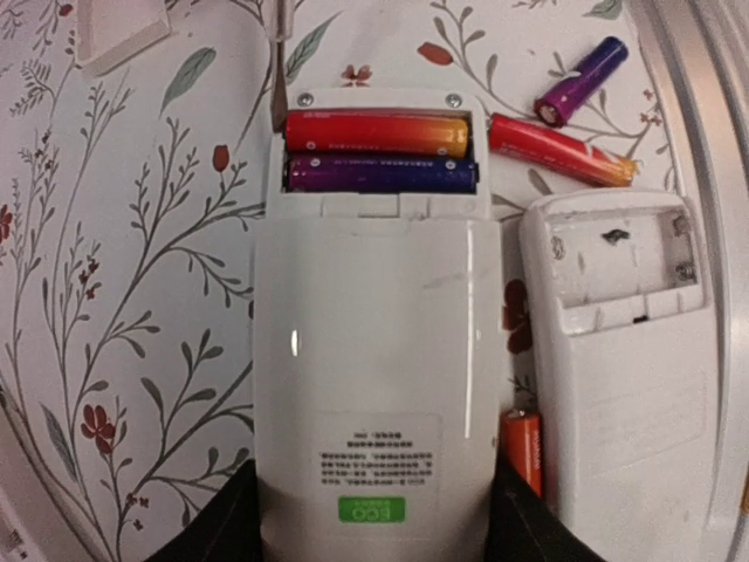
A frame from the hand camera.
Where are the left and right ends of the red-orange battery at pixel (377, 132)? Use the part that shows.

(286, 132) and (468, 137)

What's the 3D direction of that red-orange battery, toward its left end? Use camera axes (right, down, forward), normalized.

x=-1.00, y=-0.03, z=-0.01

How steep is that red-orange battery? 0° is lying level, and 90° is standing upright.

2 degrees.

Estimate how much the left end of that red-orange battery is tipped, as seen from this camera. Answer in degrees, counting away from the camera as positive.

-1

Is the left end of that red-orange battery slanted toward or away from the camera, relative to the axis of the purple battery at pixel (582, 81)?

Away from the camera.

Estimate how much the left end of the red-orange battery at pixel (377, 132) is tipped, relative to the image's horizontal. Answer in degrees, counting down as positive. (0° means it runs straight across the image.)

-2

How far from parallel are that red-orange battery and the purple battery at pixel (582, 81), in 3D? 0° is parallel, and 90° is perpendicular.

45 degrees.

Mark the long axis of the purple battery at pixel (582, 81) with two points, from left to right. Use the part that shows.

(541, 120) and (623, 42)

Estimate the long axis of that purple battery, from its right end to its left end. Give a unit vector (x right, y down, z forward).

x=-0.73, y=0.69, z=-0.04

